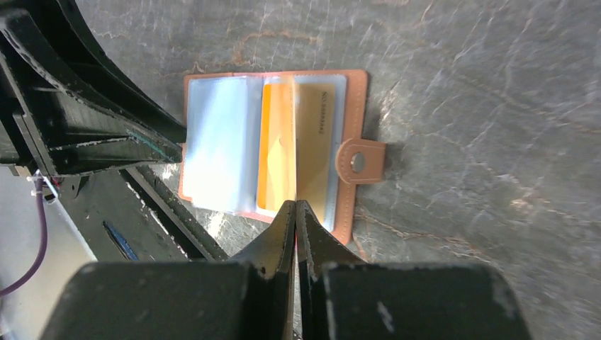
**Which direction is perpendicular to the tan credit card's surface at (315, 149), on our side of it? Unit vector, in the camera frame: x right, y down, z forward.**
(-0.39, 0.06, -0.92)

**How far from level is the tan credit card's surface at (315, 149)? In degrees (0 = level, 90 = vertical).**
8 deg

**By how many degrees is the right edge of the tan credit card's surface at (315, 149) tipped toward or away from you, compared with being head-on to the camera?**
20 deg toward me

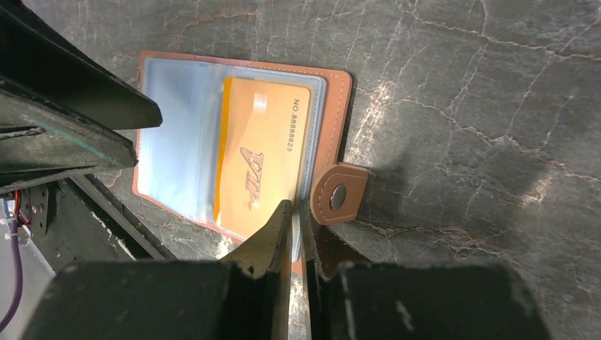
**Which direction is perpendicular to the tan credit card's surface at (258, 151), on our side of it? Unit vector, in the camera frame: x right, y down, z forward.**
(-0.54, 0.09, -0.84)

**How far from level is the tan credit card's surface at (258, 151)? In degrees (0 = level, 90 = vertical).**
1 deg

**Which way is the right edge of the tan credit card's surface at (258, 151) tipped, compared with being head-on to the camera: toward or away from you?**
toward me

